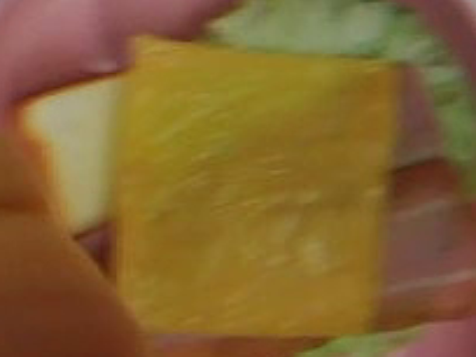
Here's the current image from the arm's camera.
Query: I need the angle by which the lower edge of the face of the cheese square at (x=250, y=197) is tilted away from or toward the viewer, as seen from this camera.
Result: 4 degrees toward
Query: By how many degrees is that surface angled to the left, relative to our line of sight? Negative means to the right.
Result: -32
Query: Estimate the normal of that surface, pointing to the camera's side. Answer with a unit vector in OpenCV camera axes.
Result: [0.51, -0.07, -0.85]
